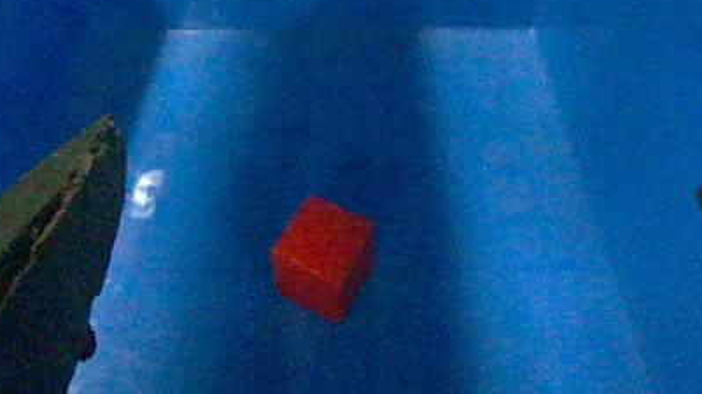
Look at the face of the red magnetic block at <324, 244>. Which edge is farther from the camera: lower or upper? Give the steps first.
Normal (right, down, forward): (0.03, -0.55, -0.83)
Result: upper
